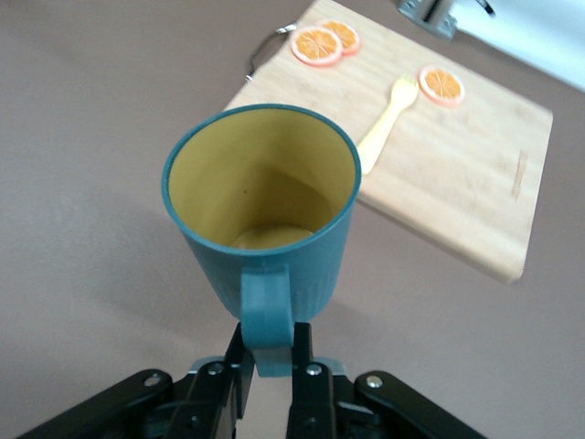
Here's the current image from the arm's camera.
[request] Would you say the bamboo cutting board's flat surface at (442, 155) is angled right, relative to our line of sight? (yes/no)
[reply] yes
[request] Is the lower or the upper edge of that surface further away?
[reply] upper
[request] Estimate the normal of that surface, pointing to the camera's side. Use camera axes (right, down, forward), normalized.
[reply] x=0.17, y=-0.41, z=-0.90
